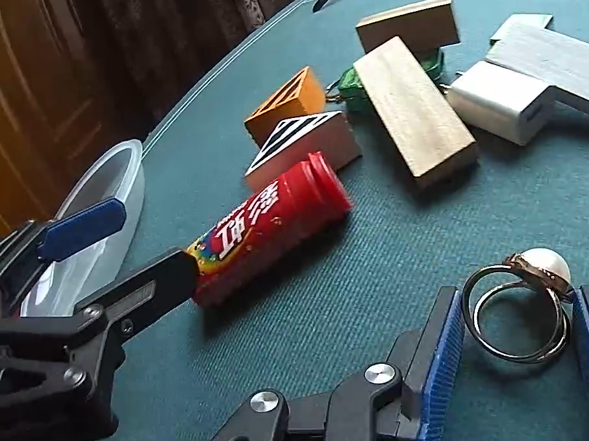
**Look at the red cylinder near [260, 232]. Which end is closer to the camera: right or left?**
the right end

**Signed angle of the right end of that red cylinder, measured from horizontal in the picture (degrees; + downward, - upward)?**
-38

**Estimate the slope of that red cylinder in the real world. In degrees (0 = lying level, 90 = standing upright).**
1°

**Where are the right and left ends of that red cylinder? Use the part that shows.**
[337, 176] and [187, 291]

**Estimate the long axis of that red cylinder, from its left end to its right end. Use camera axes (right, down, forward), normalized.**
x=0.81, y=-0.56, z=-0.19

